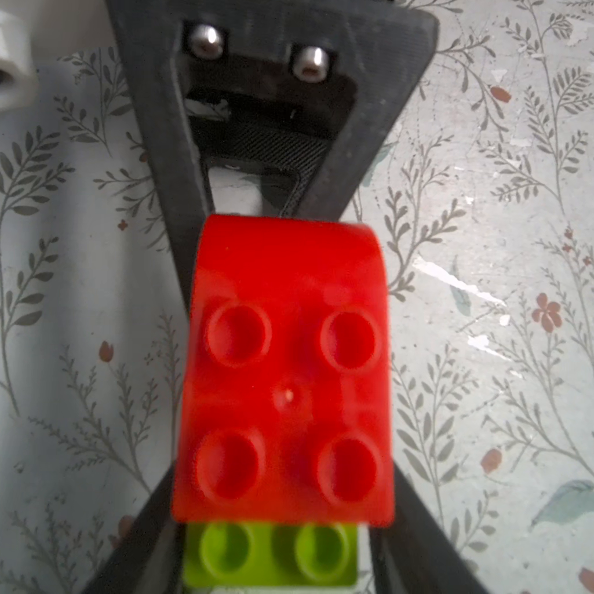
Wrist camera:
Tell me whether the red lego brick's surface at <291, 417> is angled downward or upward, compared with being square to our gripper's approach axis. upward
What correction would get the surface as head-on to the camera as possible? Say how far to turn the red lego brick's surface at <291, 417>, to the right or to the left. turn it to the left by 2 degrees
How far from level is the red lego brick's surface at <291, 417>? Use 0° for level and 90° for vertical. 6 degrees
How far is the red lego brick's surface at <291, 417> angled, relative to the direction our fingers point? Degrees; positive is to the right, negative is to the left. 1
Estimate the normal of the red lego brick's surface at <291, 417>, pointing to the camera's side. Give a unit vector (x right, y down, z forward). x=0.05, y=-0.08, z=-1.00
